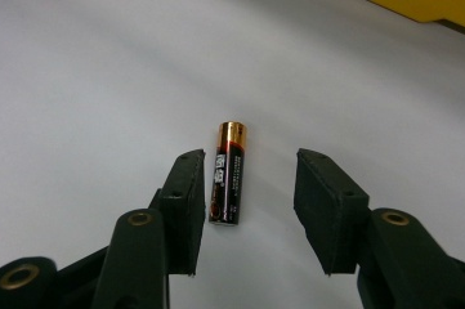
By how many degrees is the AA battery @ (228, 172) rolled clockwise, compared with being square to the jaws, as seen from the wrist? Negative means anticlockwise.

5

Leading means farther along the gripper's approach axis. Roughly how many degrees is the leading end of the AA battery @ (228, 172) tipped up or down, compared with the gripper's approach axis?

up by 57°

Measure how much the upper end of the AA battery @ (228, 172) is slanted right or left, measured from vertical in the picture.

right by 5°

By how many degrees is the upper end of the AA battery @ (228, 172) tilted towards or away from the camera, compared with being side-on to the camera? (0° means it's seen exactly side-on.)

away from the camera by 13°

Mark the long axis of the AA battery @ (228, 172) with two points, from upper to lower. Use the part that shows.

(232, 121) and (224, 224)

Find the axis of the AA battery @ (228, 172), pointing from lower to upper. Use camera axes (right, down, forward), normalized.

(0.08, -0.96, 0.28)

